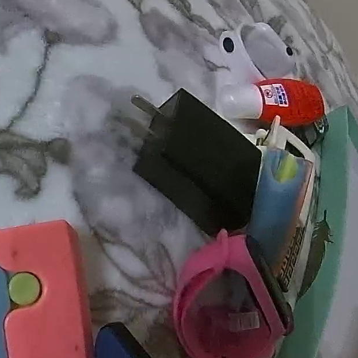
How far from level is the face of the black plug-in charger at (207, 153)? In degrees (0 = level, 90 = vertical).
8°.
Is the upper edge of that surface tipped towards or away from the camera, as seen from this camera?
Away.
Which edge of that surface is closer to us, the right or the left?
Left.
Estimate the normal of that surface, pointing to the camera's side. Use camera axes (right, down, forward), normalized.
(0.52, -0.25, -0.81)
